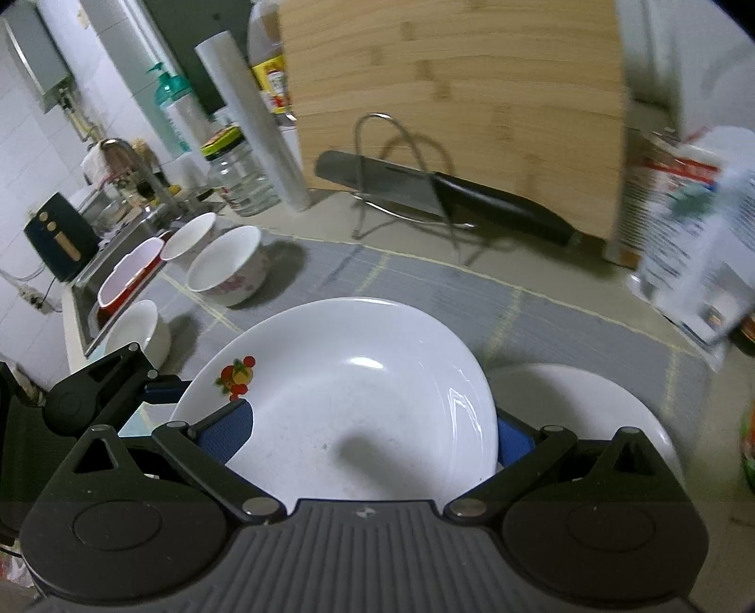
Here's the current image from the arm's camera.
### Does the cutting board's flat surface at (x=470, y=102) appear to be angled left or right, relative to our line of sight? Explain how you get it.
Normal (right, down, forward): [-0.64, 0.46, -0.62]
Result: Left

